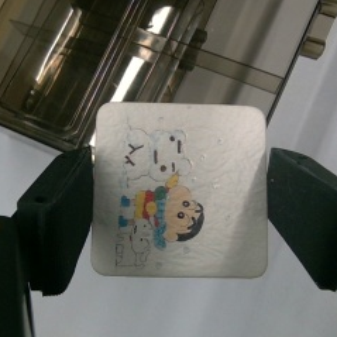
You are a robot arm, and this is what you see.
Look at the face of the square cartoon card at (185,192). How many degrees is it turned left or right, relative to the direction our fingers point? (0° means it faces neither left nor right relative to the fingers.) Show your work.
Normal (right, down, forward): [0.01, -0.09, -1.00]
Fingers: [-0.02, -0.32, 0.95]
Result: 1 degree left

